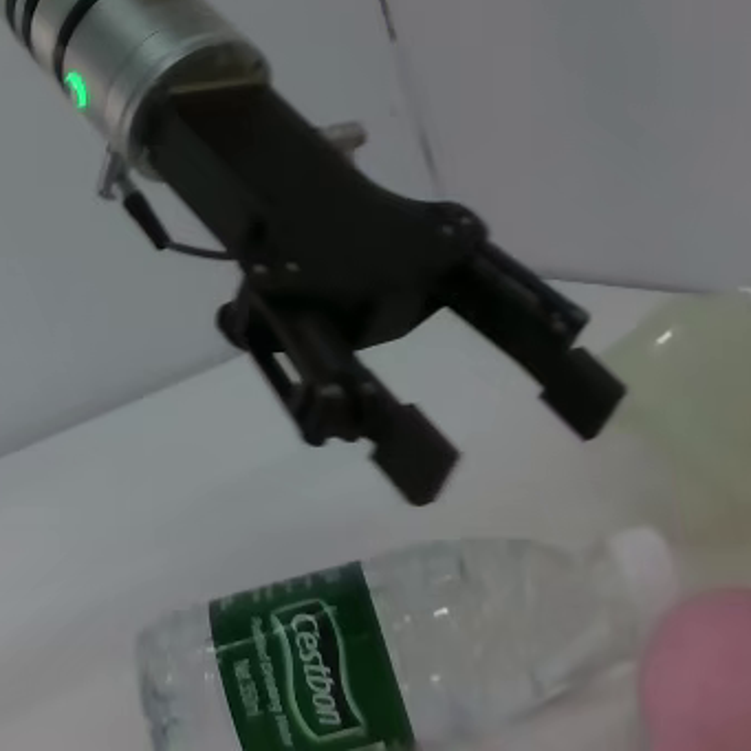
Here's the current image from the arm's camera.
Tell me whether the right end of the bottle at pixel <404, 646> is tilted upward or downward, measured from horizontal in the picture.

upward

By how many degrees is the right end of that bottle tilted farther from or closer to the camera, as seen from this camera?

9° farther from the camera

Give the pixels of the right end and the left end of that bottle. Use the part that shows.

<682, 592> and <141, 698>

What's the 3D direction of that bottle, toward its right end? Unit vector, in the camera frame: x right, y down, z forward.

(0.96, -0.20, 0.18)

